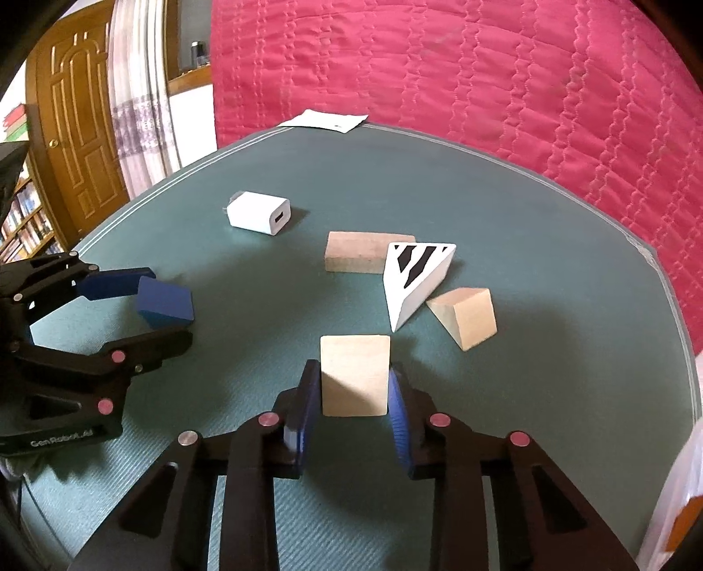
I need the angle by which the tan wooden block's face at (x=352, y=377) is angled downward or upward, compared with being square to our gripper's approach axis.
13 degrees upward.
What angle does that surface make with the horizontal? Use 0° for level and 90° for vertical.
41 degrees.
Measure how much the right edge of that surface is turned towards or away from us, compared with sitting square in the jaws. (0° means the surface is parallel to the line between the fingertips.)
0 degrees.
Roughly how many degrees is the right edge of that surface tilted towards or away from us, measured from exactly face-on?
1 degree away from us.
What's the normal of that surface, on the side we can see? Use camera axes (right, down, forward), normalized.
(0.01, -0.02, -1.00)
